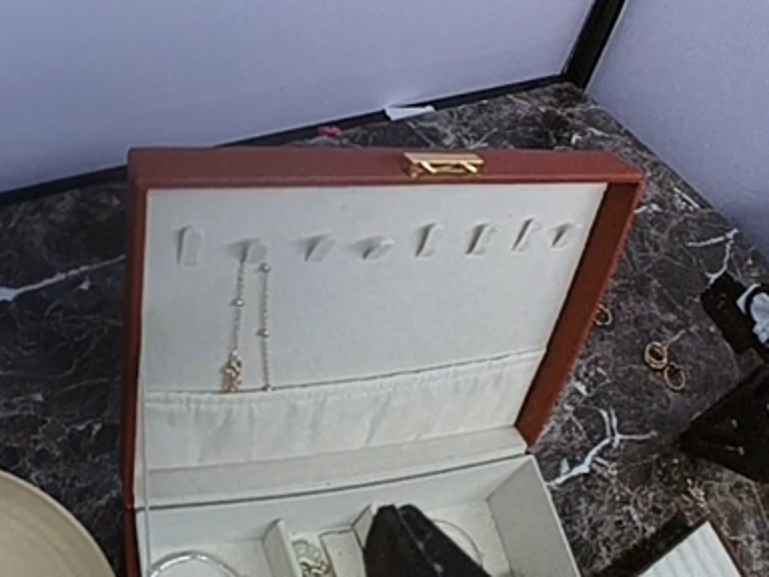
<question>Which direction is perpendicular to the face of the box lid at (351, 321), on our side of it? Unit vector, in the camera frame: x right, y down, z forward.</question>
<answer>x=0.39, y=0.56, z=-0.73</answer>
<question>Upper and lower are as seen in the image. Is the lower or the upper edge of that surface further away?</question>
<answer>The lower edge</answer>
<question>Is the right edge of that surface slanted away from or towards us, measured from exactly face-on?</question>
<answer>Away from us</answer>
